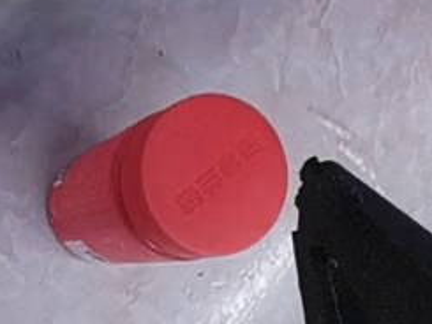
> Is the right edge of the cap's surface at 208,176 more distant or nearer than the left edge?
more distant
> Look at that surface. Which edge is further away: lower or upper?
the upper edge
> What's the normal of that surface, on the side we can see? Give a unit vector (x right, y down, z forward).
(0.45, -0.18, -0.87)
